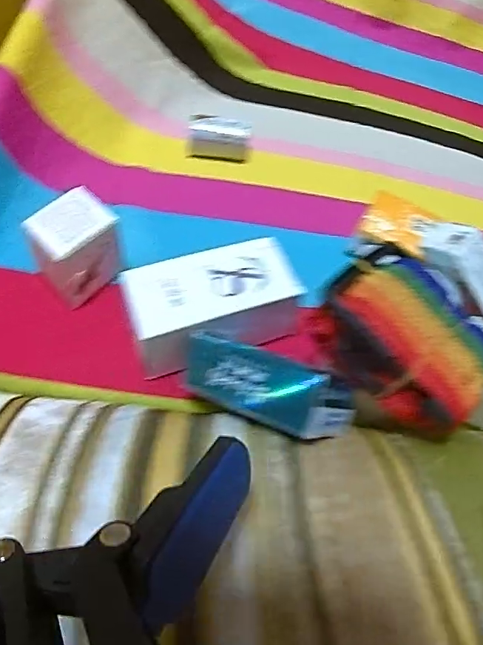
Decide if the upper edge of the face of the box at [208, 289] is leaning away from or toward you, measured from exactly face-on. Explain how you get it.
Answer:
Normal (right, down, forward): (0.08, -0.58, -0.81)
Result: away
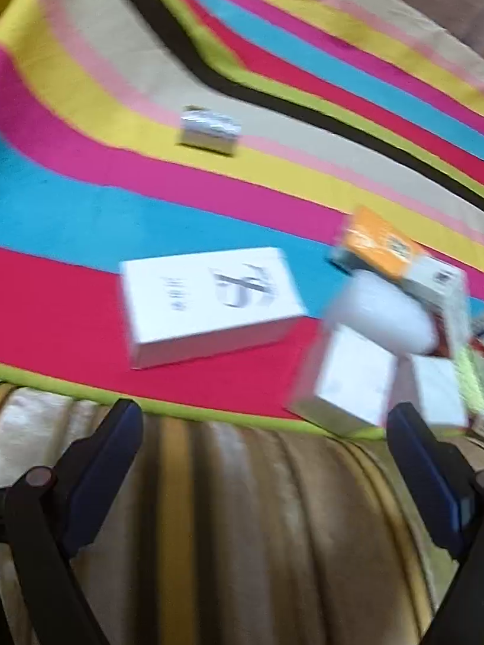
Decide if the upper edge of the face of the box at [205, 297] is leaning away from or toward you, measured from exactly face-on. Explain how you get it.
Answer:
Normal (right, down, forward): (0.30, -0.43, -0.85)
Result: away
